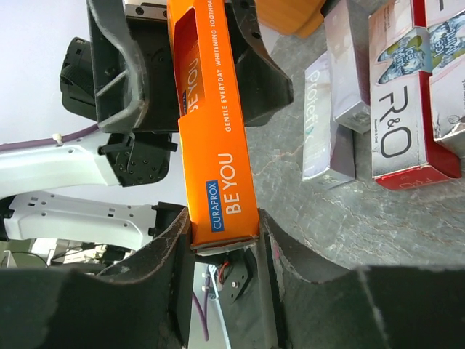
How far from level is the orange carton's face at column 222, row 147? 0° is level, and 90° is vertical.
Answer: 65°
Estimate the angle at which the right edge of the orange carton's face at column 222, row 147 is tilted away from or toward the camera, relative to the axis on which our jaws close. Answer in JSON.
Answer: {"direction": "away", "degrees": 1}
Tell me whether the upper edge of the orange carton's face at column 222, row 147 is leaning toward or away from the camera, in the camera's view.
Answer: away
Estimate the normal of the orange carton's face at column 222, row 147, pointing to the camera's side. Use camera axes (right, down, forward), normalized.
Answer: [0.02, -0.25, -0.97]
